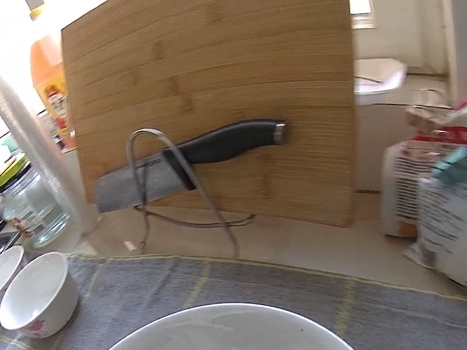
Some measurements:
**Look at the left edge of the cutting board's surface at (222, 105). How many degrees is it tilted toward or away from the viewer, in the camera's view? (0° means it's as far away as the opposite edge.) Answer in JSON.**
{"direction": "away", "degrees": 37}

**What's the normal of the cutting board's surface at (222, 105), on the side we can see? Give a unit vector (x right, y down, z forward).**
(-0.57, 0.20, -0.79)

